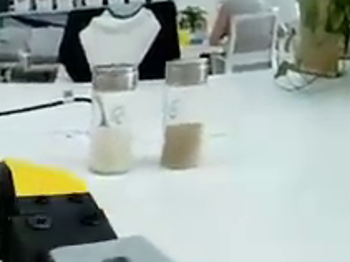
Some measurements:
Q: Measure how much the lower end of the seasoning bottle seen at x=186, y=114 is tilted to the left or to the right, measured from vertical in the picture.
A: 3 degrees left
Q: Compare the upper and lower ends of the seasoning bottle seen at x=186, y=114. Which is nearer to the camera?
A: Upper
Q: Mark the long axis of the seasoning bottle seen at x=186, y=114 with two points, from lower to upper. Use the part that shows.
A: x=180, y=168 and x=187, y=59
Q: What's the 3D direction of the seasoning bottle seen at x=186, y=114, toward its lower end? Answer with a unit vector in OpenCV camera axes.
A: [-0.02, 0.97, 0.26]
